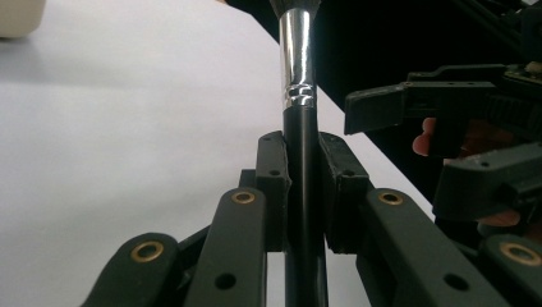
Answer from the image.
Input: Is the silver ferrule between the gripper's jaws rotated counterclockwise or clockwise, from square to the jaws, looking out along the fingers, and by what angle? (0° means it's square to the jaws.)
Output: 2° CCW
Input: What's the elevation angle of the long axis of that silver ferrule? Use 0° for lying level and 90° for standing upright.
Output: 25°
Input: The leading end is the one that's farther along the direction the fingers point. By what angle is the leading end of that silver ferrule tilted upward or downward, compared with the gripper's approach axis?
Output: 54° up
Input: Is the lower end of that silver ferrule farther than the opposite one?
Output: No
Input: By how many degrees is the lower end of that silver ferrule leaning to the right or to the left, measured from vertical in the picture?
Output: 4° right
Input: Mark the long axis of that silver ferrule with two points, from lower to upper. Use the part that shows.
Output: [301, 107] and [294, 9]
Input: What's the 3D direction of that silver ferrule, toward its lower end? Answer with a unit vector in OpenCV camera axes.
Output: x=0.03, y=0.95, z=-0.31
